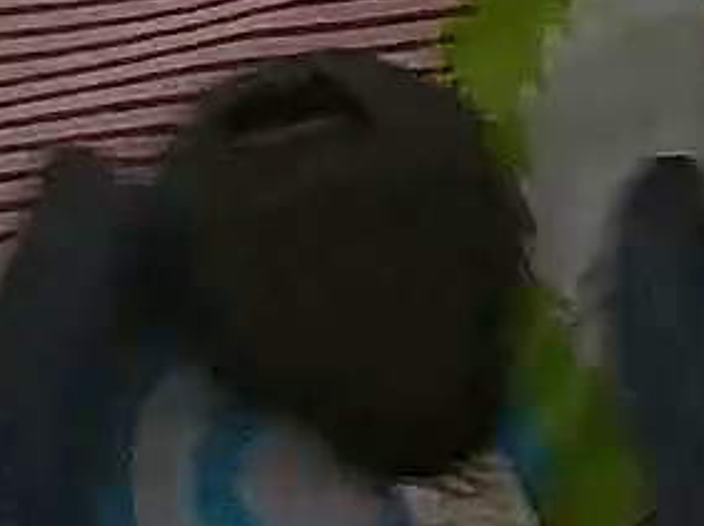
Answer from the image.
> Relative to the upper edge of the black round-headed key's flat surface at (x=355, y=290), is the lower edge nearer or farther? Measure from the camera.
nearer
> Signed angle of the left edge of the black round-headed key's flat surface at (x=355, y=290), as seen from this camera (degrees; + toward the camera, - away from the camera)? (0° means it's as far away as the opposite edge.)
-2
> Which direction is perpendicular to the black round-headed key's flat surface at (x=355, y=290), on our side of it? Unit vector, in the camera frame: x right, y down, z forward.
x=-0.03, y=-0.26, z=-0.96
